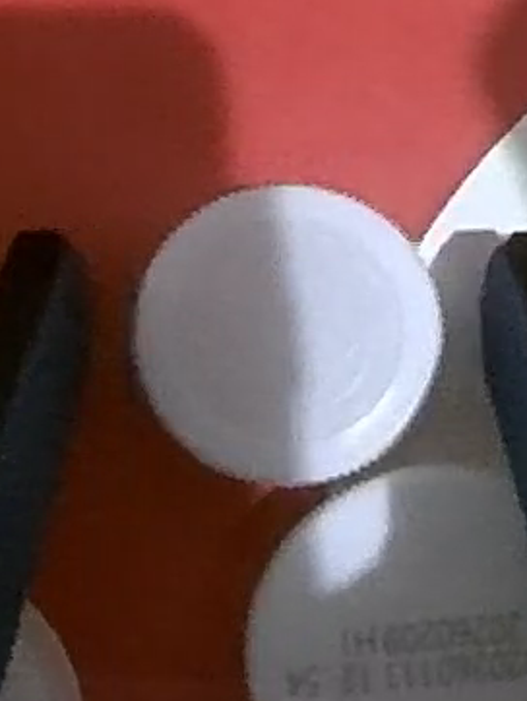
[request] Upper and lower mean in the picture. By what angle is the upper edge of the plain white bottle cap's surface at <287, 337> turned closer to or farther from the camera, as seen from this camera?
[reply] 12 degrees farther from the camera
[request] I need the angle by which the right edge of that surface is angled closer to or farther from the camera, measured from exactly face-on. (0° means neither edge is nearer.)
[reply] 1 degree closer to the camera
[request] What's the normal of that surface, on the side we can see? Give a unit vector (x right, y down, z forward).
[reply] x=-0.04, y=-0.20, z=-0.98
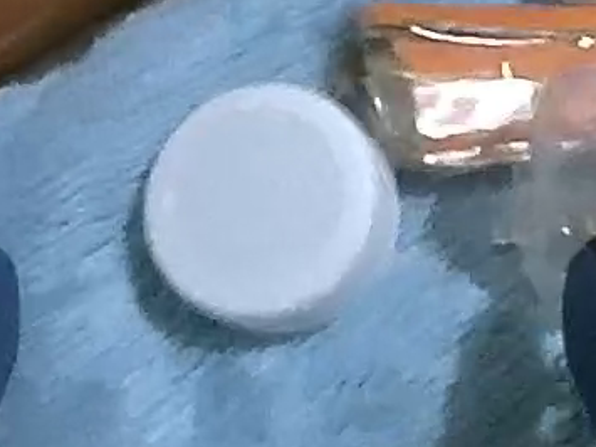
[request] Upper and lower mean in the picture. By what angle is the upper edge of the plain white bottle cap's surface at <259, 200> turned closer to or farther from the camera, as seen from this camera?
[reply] 15 degrees farther from the camera
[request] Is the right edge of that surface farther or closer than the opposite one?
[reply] closer
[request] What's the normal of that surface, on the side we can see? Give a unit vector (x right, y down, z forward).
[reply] x=-0.25, y=-0.23, z=-0.94
